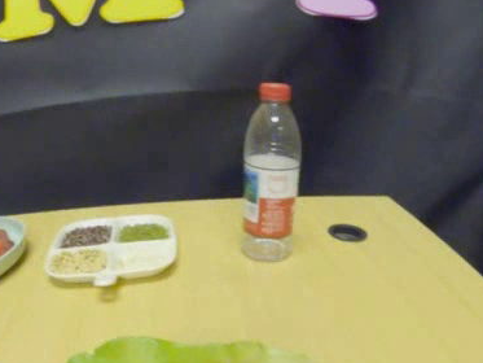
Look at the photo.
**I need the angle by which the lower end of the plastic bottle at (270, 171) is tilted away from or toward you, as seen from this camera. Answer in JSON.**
{"direction": "away", "degrees": 11}

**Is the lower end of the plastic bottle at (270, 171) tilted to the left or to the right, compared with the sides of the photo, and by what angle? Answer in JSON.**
{"direction": "left", "degrees": 5}

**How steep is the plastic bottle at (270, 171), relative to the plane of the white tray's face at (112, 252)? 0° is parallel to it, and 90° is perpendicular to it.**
82°.

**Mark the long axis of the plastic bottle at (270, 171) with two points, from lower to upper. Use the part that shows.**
(261, 260) and (276, 83)

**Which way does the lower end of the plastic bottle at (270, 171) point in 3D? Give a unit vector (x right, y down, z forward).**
[-0.06, 0.97, 0.21]

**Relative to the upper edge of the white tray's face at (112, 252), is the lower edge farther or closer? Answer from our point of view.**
Closer.

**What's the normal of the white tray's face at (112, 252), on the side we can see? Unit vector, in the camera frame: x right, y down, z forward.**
[0.03, -0.94, -0.34]

